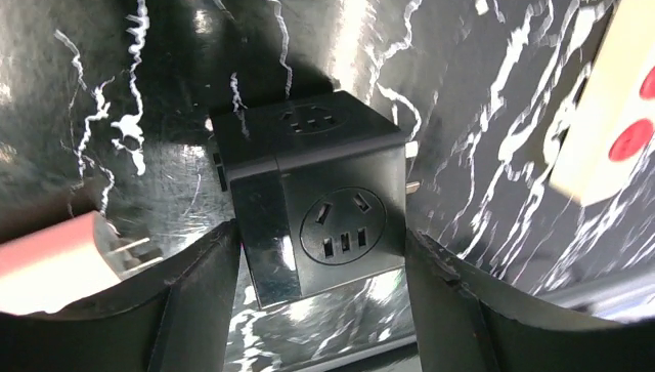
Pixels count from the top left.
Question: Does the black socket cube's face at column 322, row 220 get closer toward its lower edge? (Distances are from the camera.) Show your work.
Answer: Normal (right, down, forward): [0.29, 0.43, -0.85]
Result: no

